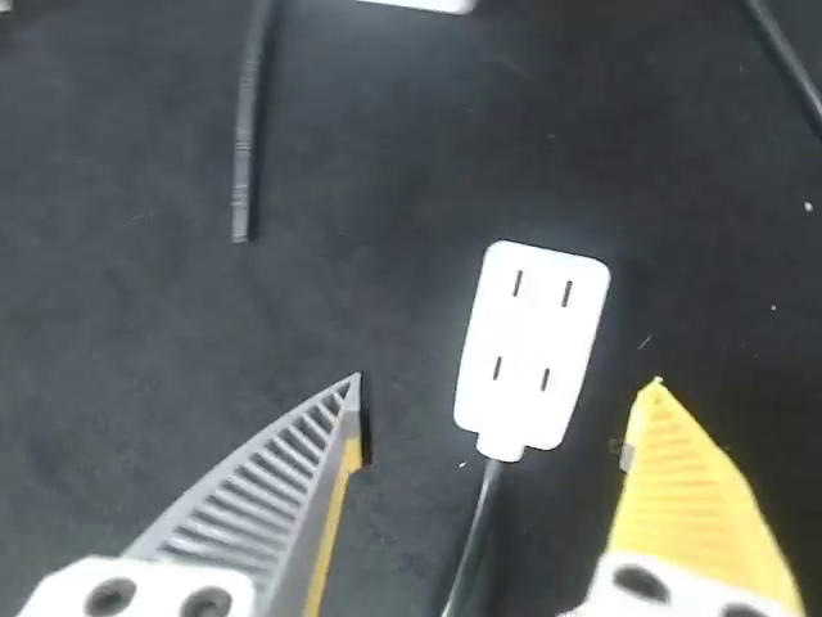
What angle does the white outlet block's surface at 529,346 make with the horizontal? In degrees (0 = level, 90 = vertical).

3 degrees.

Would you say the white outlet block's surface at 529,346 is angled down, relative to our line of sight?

Yes.

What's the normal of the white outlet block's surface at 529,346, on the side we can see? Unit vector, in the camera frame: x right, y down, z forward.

x=-0.20, y=0.08, z=-0.98

